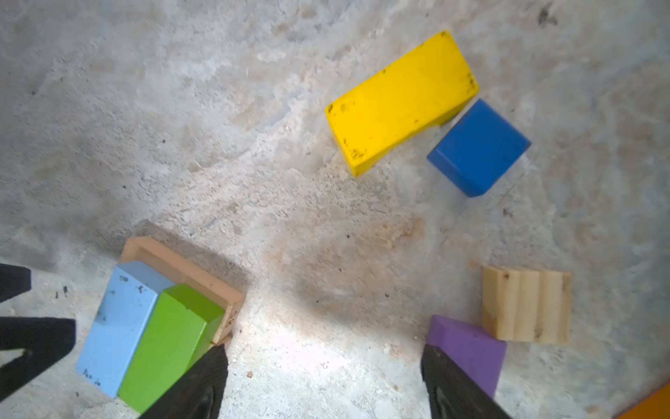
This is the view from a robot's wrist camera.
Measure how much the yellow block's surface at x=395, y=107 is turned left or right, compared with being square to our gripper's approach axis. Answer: 11° left.
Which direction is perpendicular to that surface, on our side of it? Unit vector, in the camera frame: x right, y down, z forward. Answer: (-0.11, -0.06, -0.99)
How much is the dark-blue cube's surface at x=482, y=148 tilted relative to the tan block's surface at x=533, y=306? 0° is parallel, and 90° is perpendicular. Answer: 0°.
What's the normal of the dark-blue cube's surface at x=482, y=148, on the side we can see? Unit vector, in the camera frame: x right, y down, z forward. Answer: (-0.11, -0.05, -0.99)
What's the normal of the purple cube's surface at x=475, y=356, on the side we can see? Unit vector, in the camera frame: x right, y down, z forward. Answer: (-0.10, -0.06, -0.99)
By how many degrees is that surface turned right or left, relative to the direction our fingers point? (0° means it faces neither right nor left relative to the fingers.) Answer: 10° left.
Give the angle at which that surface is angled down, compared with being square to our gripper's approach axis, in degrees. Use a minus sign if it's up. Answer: -26
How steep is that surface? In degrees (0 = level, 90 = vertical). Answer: 1°.
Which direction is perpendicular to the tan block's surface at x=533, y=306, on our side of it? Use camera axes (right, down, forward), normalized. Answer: (-0.11, -0.06, -0.99)
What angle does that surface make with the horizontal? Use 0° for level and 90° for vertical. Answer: 0°.
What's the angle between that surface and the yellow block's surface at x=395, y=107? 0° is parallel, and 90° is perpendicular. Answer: 1°.
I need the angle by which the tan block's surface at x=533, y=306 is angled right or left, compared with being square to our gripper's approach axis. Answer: 11° left.
